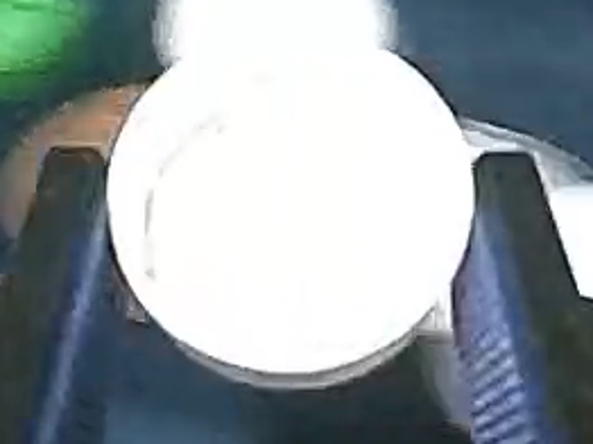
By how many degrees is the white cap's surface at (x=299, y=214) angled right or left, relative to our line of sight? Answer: 3° left
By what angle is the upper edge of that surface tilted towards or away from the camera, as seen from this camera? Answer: 15° away
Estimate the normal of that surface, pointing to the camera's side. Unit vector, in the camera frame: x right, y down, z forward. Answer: (-0.06, -0.26, -0.96)
